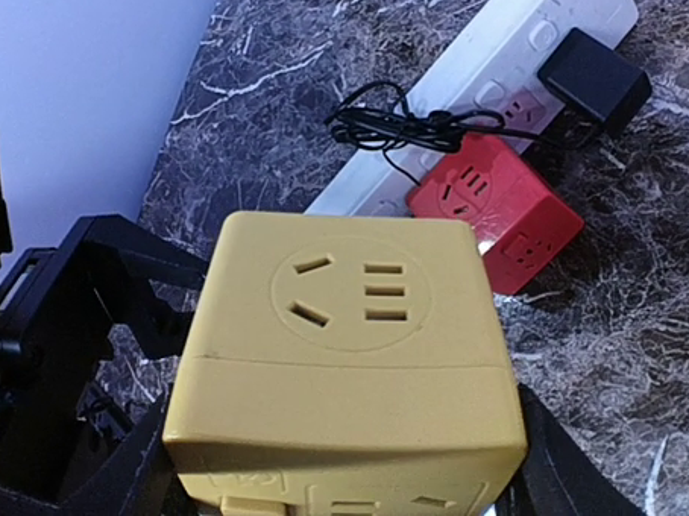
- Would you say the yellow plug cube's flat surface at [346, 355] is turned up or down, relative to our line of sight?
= up
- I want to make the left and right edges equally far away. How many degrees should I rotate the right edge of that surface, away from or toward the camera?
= turn it toward the camera by 5 degrees
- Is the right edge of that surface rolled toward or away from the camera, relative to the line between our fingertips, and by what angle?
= away by 5 degrees
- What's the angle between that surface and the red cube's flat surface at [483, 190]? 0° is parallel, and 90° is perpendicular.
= 53 degrees
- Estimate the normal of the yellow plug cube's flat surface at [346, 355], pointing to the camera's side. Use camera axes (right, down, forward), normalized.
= (0.07, -0.73, -0.68)
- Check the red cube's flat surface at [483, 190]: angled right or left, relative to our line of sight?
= left
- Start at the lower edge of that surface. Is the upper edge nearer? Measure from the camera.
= no
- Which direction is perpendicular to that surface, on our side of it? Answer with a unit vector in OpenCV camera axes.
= (-0.66, -0.20, -0.72)
